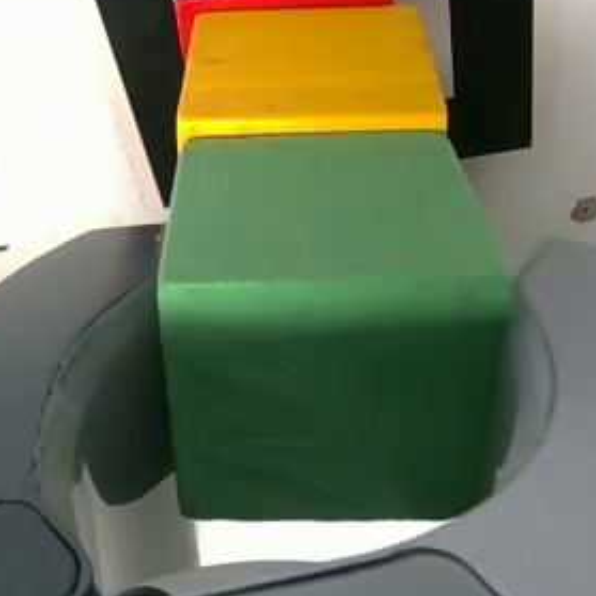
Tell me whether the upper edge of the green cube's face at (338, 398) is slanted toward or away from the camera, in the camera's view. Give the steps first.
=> Normal (right, down, forward): (0.02, 0.46, -0.89)
Result: Toward the camera.
